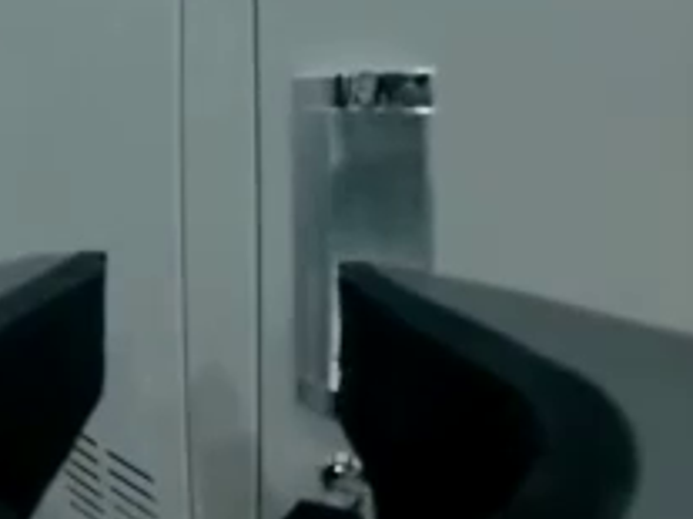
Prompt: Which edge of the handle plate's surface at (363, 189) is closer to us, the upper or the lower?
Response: Upper.

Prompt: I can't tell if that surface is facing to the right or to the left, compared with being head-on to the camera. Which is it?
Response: Left.

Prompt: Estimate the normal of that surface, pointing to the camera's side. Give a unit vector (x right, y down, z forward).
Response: [-0.40, 0.31, -0.86]

